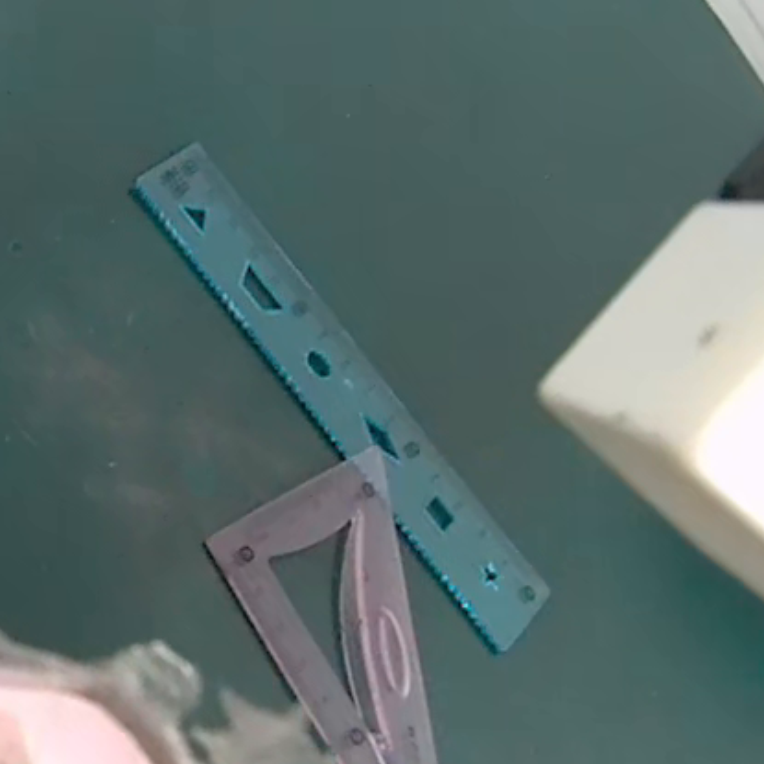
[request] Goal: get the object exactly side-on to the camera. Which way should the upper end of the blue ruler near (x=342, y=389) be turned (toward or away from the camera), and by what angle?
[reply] Turn it away from the camera by 1 degree.
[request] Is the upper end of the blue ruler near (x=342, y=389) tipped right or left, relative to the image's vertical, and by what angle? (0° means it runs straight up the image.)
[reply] Left by 38 degrees.
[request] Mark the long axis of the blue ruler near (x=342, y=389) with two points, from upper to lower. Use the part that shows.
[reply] (x=161, y=157) and (x=531, y=629)
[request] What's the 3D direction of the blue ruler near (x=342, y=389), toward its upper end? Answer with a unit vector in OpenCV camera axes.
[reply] x=-0.63, y=-0.78, z=-0.03
